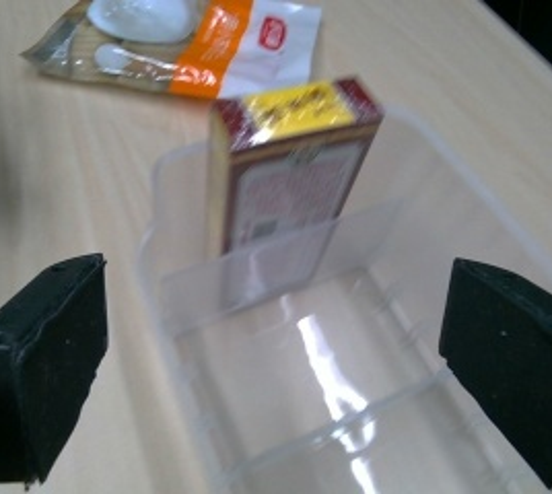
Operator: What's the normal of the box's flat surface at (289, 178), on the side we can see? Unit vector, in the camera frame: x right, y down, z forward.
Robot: [0.39, 0.80, -0.46]
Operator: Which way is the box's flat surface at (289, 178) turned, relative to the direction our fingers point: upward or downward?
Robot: Down.
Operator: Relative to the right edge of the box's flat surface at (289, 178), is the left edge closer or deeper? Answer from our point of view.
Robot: Closer.
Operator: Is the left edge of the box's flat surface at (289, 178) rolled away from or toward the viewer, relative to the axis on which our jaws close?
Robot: Toward.
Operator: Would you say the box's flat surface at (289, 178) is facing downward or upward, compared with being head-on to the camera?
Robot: Down.
